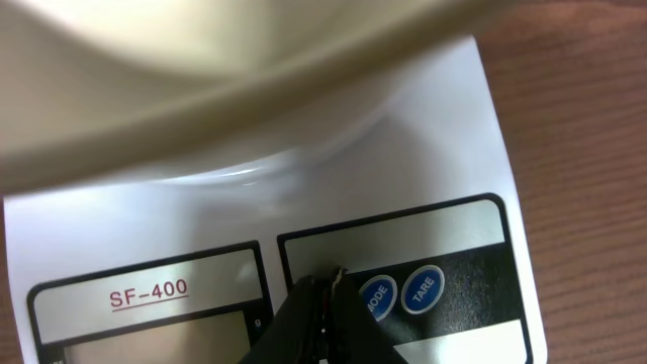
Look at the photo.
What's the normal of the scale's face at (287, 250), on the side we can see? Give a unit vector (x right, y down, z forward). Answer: x=0.01, y=-0.04, z=-1.00
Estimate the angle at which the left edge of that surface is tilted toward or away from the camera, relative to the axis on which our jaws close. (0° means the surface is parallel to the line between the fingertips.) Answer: 1 deg toward the camera.
